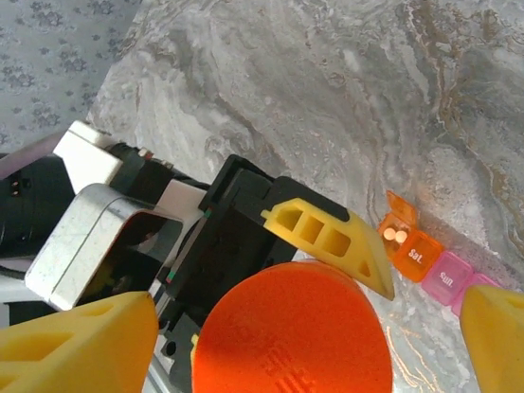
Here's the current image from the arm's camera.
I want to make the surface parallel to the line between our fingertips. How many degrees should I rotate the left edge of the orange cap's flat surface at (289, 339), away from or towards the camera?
Turn it towards the camera by 8 deg
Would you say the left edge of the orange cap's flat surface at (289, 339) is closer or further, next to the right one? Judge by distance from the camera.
Further
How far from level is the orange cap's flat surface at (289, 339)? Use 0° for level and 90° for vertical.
22 deg
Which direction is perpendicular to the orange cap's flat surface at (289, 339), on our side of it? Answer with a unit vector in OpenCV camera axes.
x=-0.25, y=-0.10, z=-0.96
